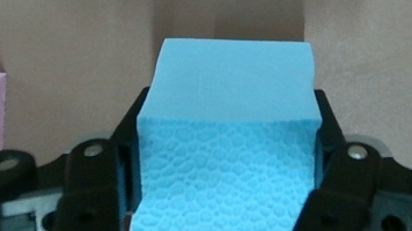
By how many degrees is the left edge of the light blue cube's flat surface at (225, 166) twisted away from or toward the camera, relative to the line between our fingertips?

Toward the camera by 3°.

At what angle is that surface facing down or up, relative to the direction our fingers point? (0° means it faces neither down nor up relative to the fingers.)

Down by 2°.

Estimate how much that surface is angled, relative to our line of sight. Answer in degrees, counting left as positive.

2

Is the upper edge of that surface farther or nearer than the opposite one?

Nearer.

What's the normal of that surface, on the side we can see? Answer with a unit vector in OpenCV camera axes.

(-0.07, 0.45, -0.89)

